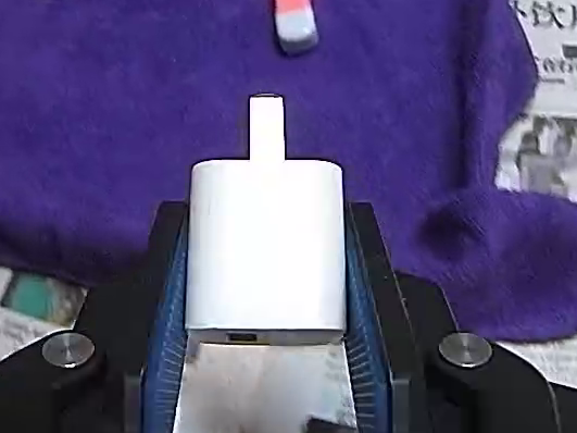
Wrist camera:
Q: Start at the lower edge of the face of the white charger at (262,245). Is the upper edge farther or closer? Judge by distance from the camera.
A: farther
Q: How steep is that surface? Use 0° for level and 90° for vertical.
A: 11°
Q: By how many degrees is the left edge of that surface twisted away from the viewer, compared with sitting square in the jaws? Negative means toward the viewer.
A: 4
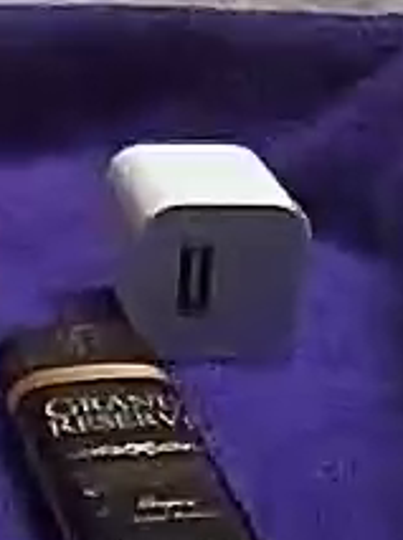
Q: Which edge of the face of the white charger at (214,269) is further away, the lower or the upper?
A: lower
